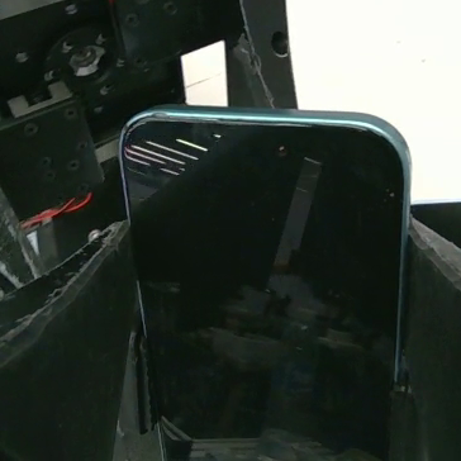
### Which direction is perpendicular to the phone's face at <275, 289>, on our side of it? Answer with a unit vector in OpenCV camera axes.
(-0.23, 0.34, -0.91)

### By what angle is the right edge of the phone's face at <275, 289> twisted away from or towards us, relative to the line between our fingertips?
9 degrees towards us

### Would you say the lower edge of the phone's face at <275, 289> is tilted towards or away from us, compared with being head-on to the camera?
Away from us

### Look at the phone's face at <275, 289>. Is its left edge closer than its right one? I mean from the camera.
No

